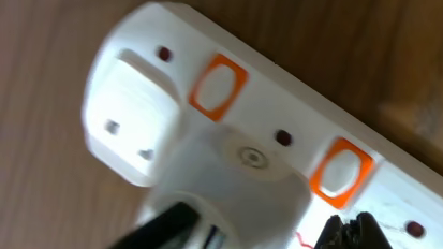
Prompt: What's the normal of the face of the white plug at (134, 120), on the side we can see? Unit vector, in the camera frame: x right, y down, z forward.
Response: [-0.58, 0.25, -0.78]

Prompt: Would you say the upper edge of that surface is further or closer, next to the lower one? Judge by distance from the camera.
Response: closer

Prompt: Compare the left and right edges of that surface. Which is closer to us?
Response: right

